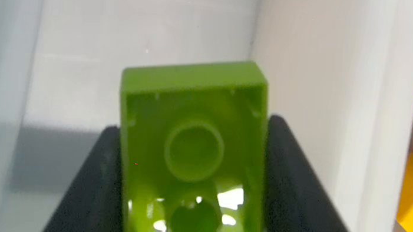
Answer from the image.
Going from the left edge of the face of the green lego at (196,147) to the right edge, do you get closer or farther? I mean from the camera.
farther

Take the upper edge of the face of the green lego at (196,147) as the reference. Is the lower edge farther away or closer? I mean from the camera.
farther away

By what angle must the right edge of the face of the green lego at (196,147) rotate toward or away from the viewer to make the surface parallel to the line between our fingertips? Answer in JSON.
{"turn": "toward", "degrees": 5}

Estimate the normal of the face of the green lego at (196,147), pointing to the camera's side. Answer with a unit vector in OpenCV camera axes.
(0.15, 0.45, -0.88)

